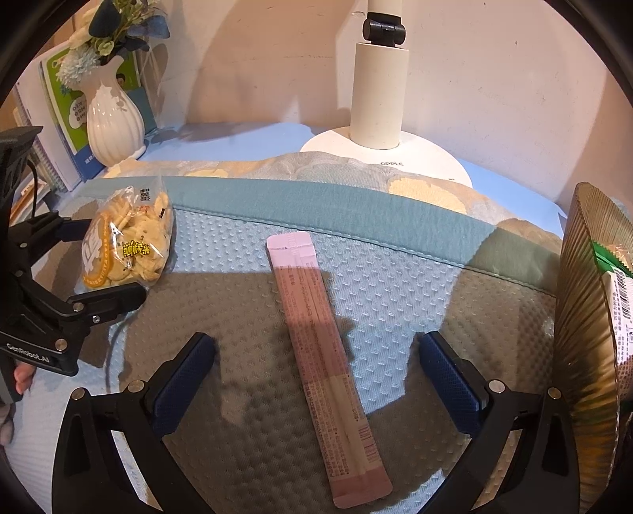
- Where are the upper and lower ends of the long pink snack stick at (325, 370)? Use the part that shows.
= (285, 232) and (369, 502)
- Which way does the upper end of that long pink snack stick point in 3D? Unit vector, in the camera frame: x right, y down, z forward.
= [-0.27, -0.76, 0.59]
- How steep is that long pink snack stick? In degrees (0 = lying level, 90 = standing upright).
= 0°
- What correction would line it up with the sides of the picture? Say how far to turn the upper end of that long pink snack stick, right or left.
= turn it 17° right
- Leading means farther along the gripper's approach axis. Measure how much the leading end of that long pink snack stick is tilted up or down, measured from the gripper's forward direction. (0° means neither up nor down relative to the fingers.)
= 39° up
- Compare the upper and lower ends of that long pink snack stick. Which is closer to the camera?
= the lower end
